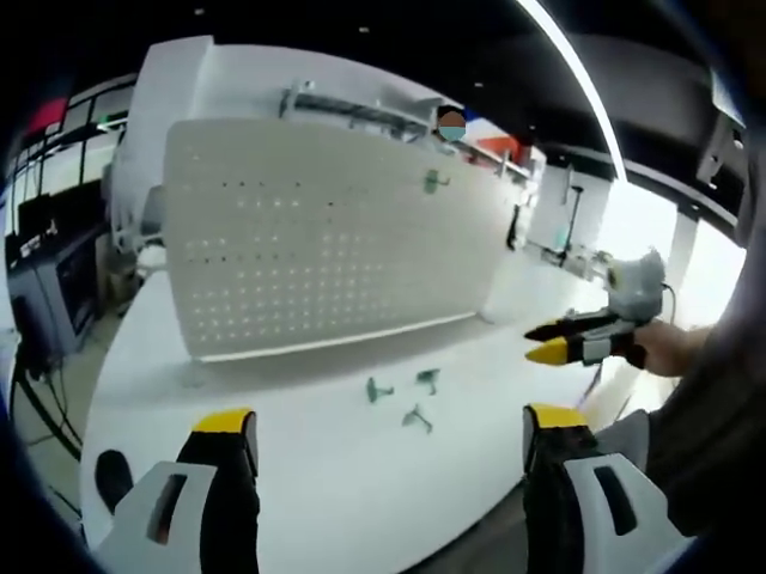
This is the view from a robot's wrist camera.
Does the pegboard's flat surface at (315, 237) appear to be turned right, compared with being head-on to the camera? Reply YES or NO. YES
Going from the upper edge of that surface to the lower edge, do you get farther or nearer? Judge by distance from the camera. Farther.
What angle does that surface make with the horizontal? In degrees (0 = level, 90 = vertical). 90°.
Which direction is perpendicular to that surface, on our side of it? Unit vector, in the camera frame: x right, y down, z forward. (0.49, 0.42, -0.76)
